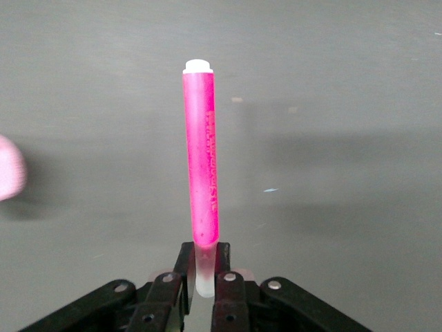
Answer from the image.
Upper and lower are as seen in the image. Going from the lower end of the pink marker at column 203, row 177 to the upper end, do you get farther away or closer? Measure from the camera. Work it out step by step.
Ends: upper column 197, row 59; lower column 208, row 297
Axis, lower to upper (right, down, forward): x=-0.03, y=-0.98, z=-0.20
Result: Closer.
